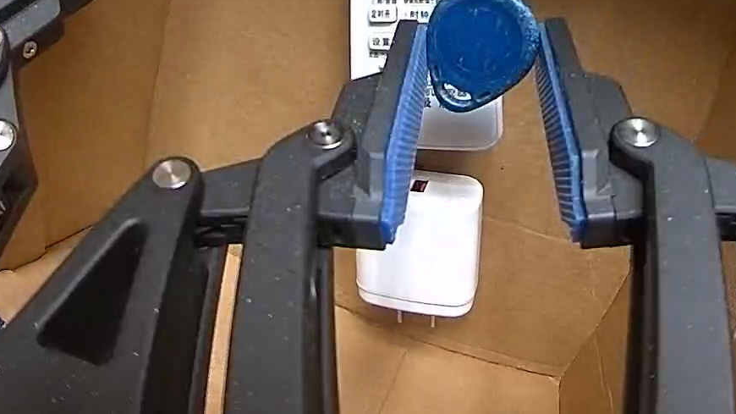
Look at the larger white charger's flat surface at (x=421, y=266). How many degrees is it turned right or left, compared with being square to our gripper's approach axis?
1° left.
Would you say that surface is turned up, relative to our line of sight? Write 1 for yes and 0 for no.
0
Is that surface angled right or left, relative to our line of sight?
Left.
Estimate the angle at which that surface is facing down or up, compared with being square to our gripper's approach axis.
24° up.
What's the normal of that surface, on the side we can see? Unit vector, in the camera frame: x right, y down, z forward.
x=-0.23, y=0.41, z=-0.88
